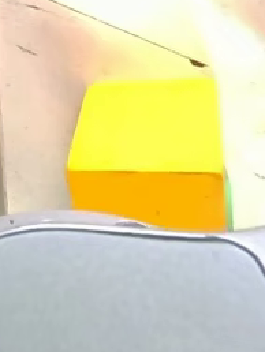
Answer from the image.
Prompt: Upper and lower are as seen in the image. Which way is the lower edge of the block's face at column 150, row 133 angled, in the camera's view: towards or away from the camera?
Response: Towards

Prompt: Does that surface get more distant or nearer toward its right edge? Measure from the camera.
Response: Nearer

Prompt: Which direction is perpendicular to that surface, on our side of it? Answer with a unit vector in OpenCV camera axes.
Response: [-0.13, -0.70, -0.70]

